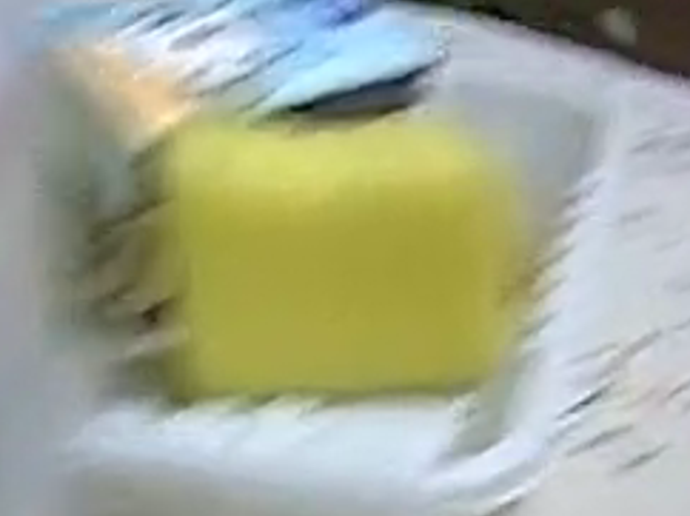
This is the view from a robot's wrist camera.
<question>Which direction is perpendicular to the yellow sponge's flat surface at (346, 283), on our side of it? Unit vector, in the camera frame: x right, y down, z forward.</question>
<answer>(0.06, 0.40, -0.92)</answer>
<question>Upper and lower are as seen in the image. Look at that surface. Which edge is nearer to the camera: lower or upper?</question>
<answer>upper</answer>
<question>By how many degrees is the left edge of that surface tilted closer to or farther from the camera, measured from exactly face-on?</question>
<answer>closer by 4 degrees</answer>
